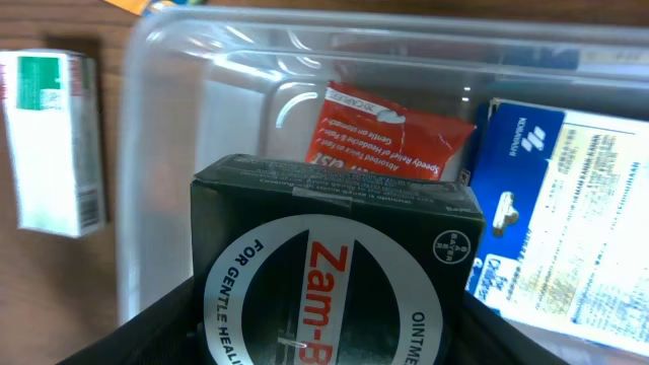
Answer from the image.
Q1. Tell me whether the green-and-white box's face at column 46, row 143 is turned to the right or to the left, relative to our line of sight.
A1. Left

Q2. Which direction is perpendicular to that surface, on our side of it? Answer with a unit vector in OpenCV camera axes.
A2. (-0.16, 0.16, -0.97)

